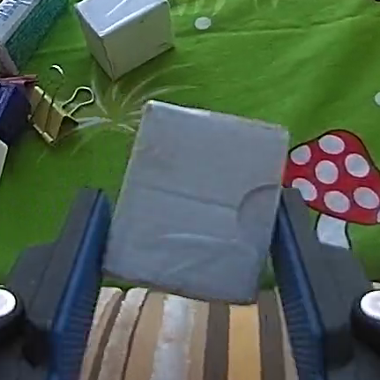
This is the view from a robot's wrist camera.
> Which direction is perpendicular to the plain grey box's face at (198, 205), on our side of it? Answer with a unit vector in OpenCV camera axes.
[0.01, -0.16, -0.99]
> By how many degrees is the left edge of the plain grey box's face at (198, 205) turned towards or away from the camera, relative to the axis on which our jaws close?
0°.
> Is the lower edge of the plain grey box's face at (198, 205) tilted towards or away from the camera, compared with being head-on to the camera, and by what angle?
Towards the camera by 8°.
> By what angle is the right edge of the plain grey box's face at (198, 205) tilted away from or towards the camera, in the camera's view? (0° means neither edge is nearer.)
Away from the camera by 1°.
